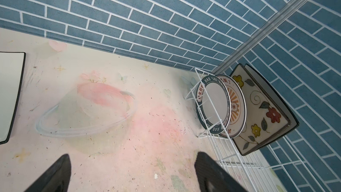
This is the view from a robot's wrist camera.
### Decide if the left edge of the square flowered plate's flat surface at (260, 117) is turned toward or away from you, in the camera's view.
away

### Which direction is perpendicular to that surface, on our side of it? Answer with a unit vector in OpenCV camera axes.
x=-0.94, y=0.05, z=-0.34

